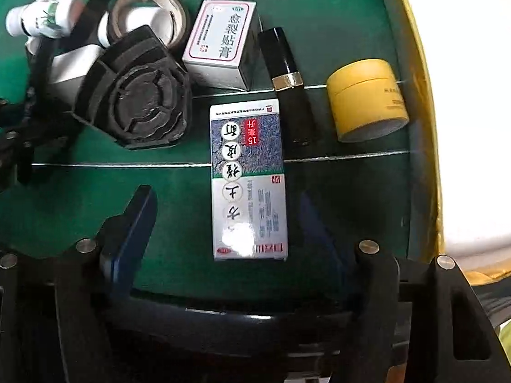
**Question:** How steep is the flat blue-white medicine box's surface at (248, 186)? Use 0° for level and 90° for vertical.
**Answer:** 1 deg

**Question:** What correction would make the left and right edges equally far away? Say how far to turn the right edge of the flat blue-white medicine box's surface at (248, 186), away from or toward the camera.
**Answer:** turn it away from the camera by 8 deg

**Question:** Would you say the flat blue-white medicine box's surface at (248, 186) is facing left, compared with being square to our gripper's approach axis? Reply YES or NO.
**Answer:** YES

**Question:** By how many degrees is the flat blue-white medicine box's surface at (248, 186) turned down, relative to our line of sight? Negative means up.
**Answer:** -4

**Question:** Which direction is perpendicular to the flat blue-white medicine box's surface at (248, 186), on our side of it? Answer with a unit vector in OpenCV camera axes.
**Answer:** [-0.12, -0.05, -0.99]

